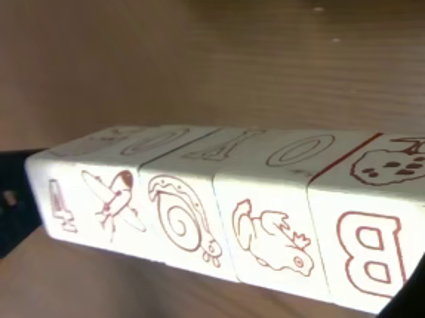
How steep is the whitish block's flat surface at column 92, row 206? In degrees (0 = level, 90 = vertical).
3°

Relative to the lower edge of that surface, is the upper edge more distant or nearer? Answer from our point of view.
Nearer

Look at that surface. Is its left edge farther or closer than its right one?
Farther

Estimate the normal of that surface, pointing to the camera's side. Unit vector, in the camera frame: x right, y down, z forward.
x=-0.76, y=0.37, z=-0.54

